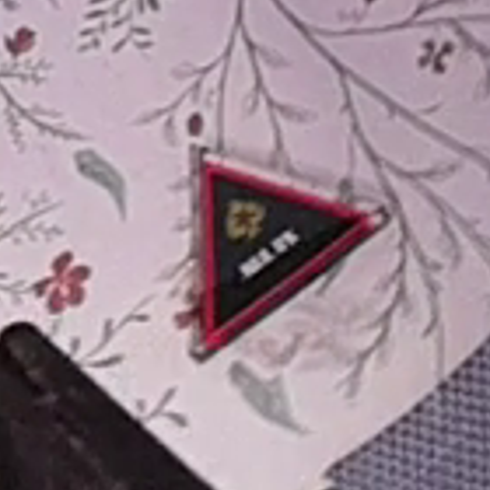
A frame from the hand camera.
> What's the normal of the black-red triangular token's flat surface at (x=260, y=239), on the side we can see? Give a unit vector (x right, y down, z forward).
[-0.16, -0.41, -0.90]
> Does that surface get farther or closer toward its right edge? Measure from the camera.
closer
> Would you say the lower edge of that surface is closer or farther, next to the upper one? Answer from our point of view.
closer
